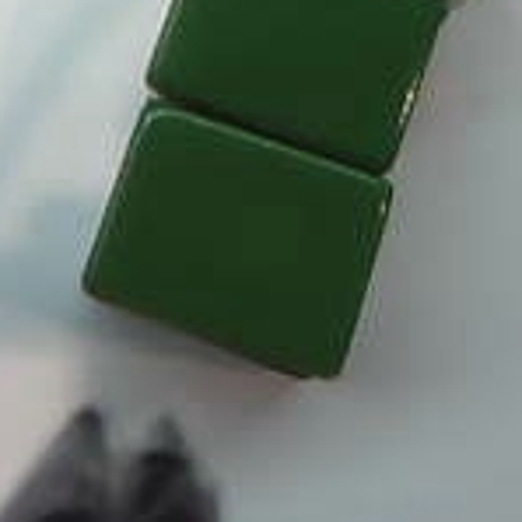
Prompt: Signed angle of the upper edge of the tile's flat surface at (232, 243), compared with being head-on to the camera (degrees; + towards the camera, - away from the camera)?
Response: -1

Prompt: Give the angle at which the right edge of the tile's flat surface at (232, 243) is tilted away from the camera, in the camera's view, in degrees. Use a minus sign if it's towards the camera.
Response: 0

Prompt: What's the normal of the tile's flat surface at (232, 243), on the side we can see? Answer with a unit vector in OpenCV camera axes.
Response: (0.02, -0.01, -1.00)

